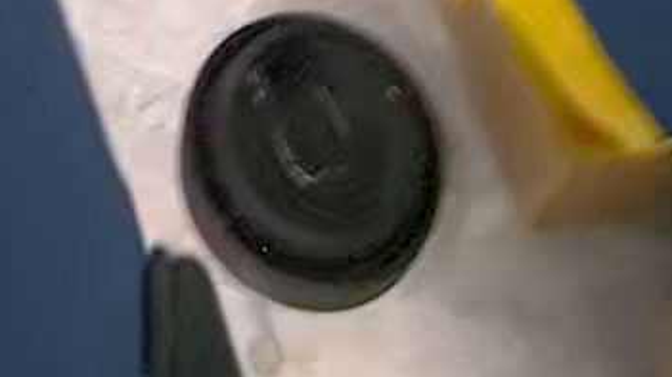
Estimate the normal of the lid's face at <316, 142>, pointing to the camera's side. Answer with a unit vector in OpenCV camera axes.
[0.17, -0.28, -0.95]
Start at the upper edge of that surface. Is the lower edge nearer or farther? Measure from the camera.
Nearer.
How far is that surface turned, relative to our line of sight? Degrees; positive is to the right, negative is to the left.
10
